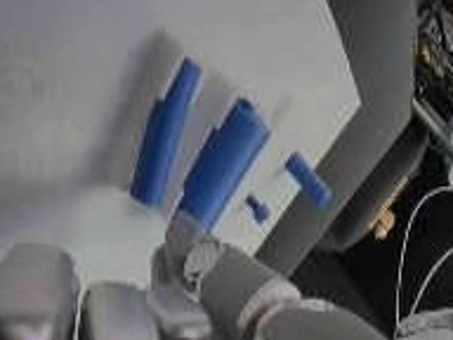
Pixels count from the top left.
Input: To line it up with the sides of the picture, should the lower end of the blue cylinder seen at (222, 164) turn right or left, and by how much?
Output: Turn it 33° right.
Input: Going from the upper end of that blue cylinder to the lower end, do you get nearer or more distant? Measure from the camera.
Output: More distant.
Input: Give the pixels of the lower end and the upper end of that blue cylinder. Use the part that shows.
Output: (189, 217) and (257, 111)
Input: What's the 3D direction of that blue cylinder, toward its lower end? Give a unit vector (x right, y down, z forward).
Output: [-0.61, 0.75, 0.27]
